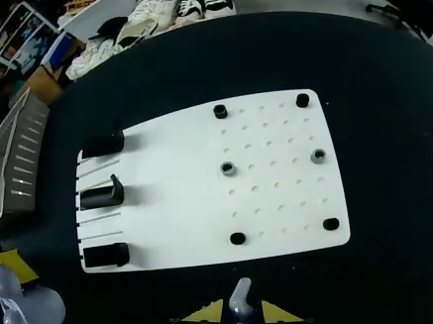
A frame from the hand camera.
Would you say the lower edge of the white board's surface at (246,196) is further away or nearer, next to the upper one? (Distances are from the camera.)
Nearer
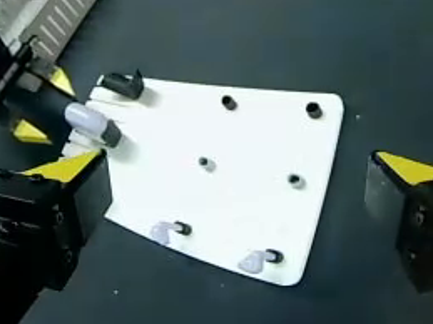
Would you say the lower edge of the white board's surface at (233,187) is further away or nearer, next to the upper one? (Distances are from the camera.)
Nearer
